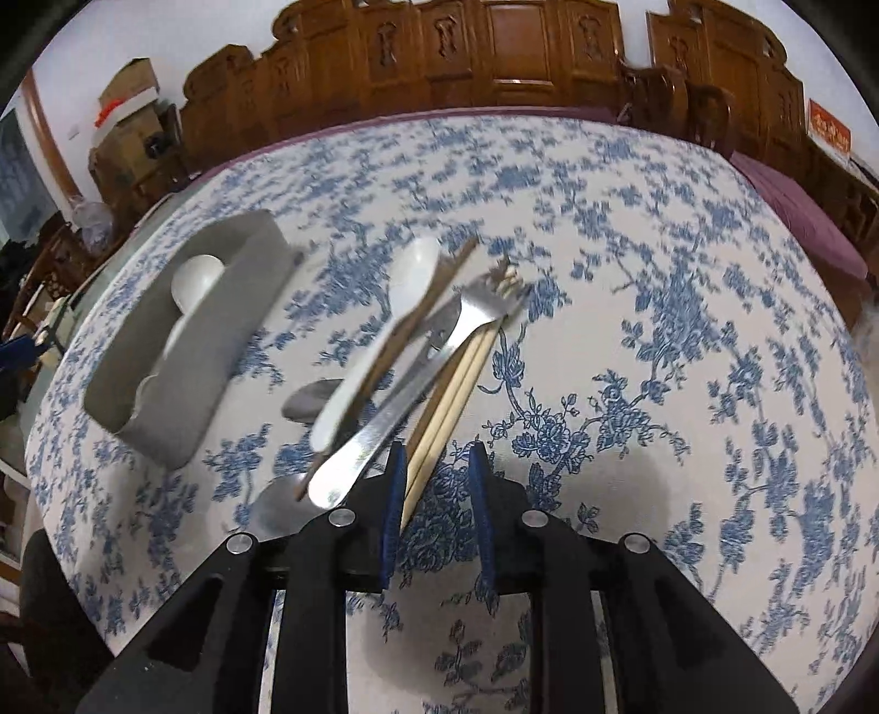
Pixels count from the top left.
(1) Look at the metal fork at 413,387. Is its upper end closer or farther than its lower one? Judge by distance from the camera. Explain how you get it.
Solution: Ends: upper 512,270; lower 315,505
Axis, lower to upper (right, down, forward): (0.60, -0.72, 0.36)
Result: Farther.
